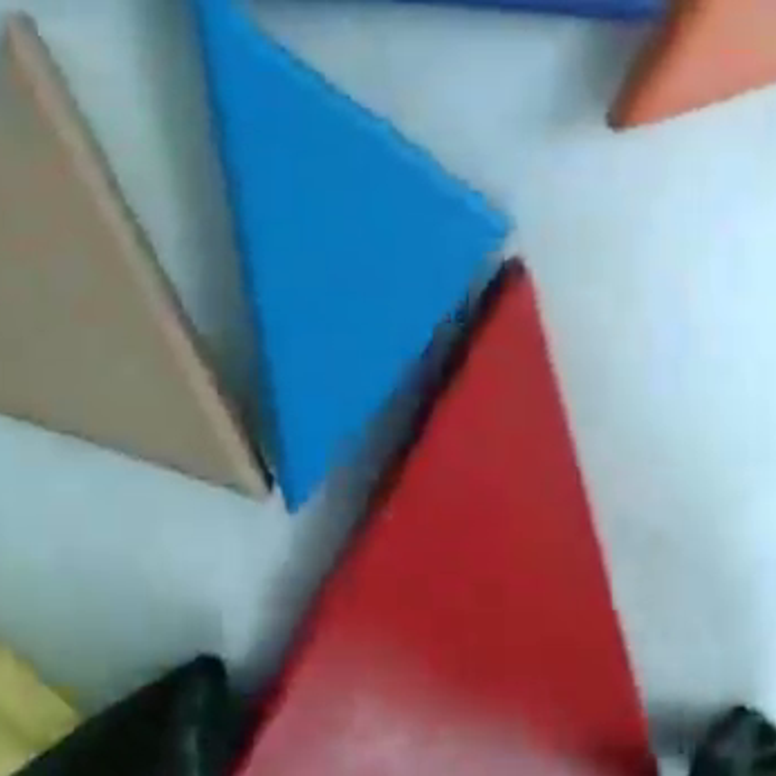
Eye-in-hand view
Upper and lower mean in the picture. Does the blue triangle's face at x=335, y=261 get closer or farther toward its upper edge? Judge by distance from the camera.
closer
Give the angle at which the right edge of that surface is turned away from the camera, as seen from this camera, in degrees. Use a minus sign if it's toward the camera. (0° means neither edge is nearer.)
-3
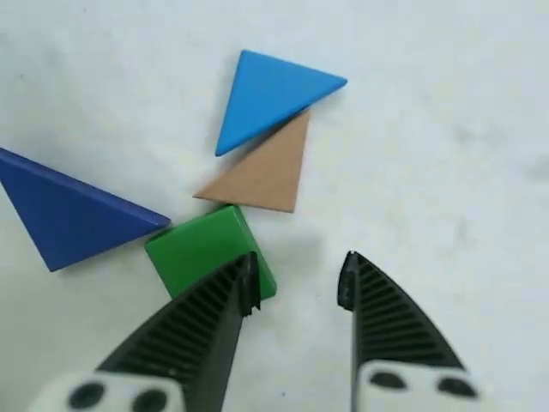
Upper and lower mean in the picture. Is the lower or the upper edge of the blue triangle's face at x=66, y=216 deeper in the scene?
the lower edge
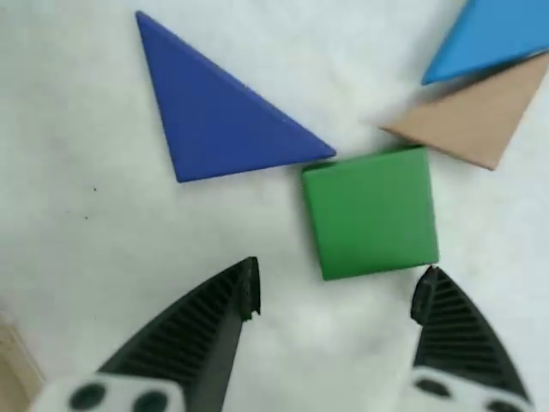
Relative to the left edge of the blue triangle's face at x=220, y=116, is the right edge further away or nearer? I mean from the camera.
nearer
